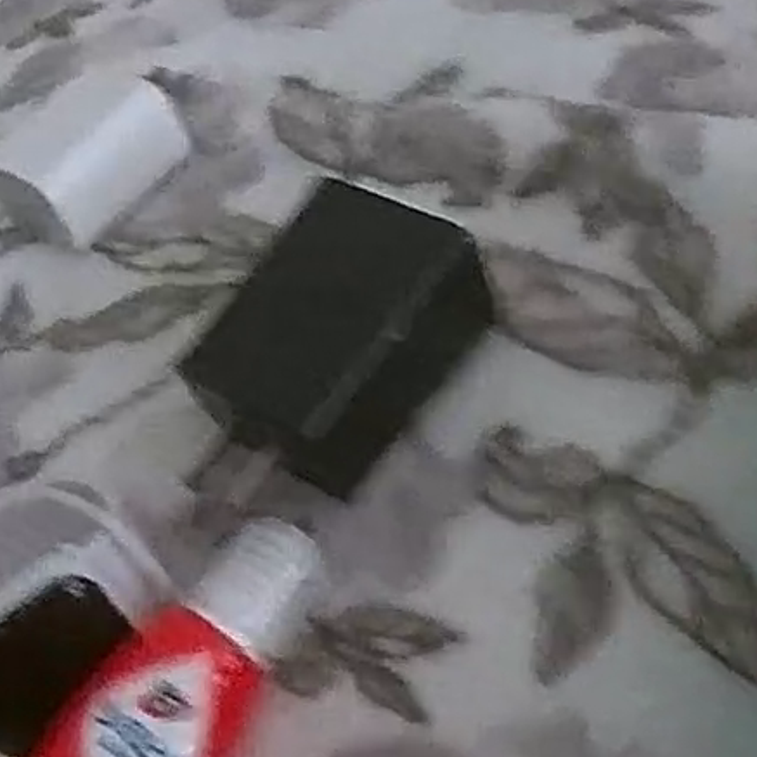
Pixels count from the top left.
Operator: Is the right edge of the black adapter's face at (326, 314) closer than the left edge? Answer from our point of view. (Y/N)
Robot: Y
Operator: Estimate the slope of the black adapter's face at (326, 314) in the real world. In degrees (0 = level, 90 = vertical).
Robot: 5°
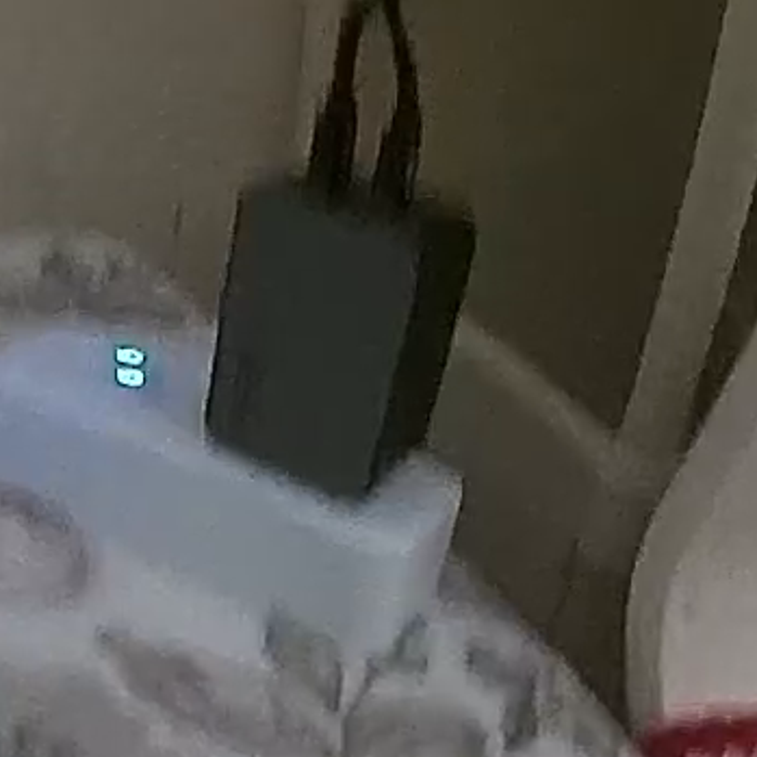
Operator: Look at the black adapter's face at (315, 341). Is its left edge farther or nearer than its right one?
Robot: farther
